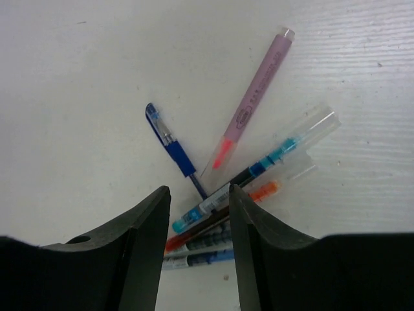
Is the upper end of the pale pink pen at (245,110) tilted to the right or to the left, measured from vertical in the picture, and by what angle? Right by 28 deg
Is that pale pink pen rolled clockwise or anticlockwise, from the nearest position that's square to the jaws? Clockwise
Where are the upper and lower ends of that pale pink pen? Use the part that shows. (289,29) and (207,182)
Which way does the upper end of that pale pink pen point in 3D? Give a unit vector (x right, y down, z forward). (0.44, -0.85, -0.28)
